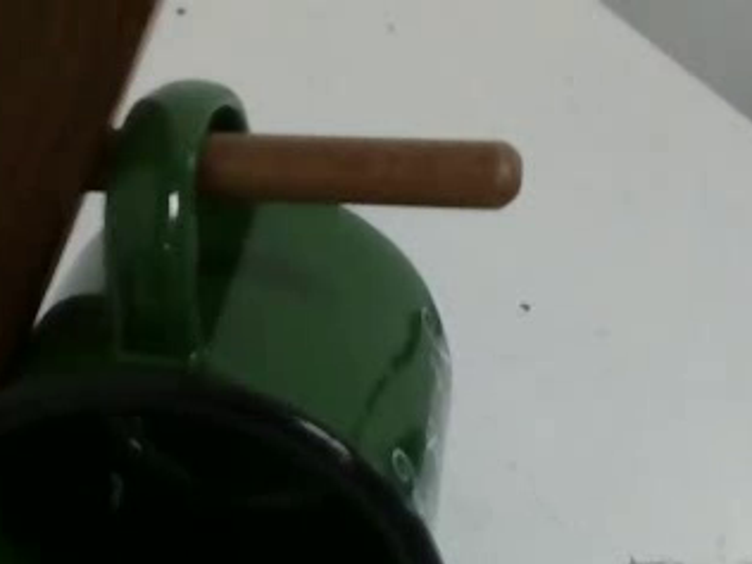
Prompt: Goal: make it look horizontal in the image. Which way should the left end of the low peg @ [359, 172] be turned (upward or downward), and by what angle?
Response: turn it 2 deg down

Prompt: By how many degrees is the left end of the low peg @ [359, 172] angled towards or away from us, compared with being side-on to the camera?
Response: 12 deg away

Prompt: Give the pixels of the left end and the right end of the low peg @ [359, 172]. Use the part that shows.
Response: [200, 165] and [522, 178]

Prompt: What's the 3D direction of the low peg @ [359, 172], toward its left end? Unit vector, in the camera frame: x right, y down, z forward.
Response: (-0.98, -0.08, 0.19)

